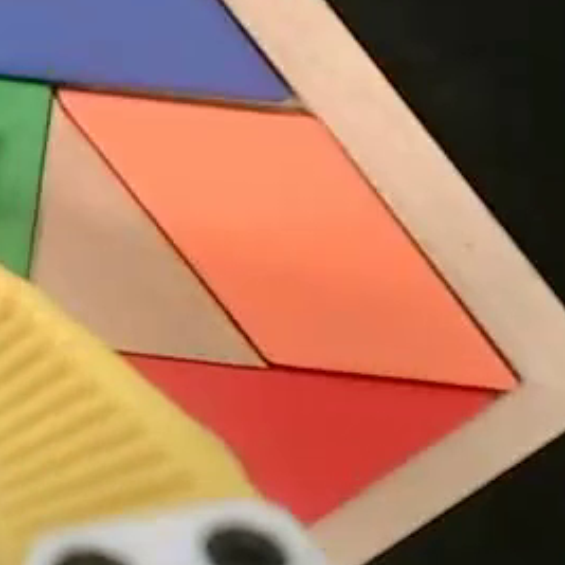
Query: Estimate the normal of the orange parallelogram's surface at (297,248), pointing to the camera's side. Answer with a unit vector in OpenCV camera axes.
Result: x=0.27, y=0.40, z=-0.88
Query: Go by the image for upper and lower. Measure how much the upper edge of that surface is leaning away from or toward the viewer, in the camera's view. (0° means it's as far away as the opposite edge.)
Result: Toward by 23 degrees.
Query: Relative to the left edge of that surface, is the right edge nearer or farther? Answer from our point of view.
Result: Farther.
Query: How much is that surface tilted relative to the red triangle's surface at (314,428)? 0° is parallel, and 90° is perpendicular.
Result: 1 degree.
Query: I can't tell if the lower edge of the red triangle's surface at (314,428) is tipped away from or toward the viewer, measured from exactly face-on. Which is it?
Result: Away.
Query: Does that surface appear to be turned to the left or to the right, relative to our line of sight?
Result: Right.
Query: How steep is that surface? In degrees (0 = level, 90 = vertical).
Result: 2 degrees.
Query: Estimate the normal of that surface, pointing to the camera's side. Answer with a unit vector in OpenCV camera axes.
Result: x=0.27, y=0.38, z=-0.89
